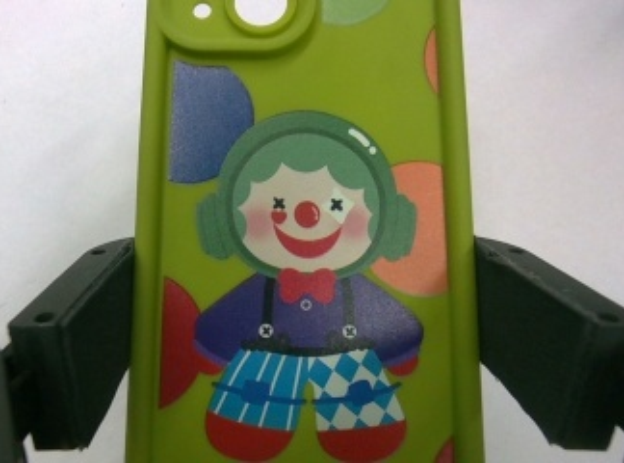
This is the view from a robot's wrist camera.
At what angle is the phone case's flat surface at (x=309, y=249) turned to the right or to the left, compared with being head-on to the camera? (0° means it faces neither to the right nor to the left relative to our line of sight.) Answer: 6° right
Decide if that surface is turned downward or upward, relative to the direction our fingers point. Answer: up
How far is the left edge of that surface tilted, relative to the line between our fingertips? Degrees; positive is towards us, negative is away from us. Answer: 0
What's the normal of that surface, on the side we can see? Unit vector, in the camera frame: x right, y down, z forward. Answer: (0.11, -0.10, -0.99)
